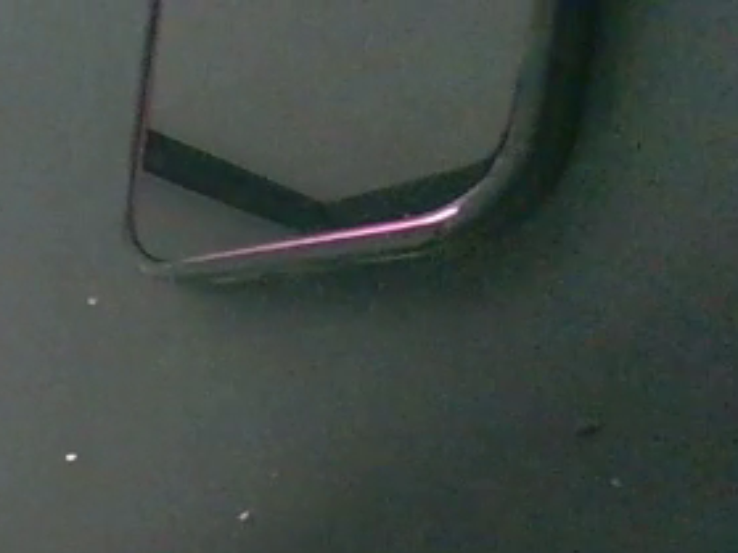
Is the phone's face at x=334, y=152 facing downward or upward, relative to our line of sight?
Up.
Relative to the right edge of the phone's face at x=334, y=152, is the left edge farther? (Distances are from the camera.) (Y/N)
Y
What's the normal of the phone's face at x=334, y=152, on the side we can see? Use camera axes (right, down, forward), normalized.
[-0.51, -0.28, -0.81]
